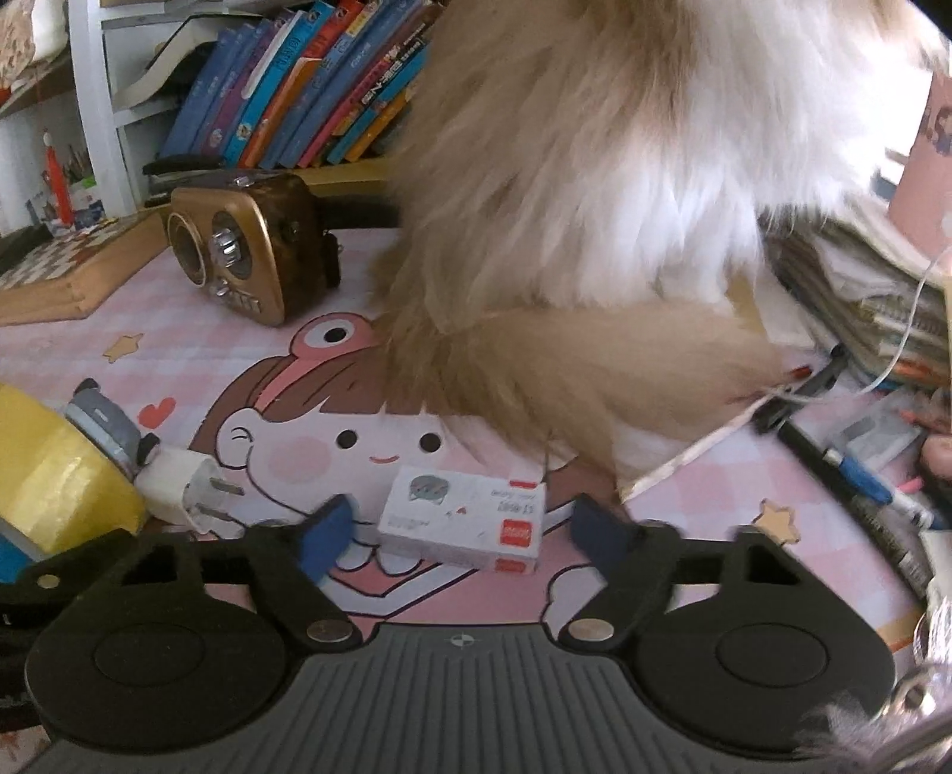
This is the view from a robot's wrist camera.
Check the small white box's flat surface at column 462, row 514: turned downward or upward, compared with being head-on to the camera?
upward
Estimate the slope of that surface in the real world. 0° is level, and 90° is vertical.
2°
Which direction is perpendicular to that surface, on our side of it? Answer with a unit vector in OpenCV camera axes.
[0.01, -0.71, -0.71]
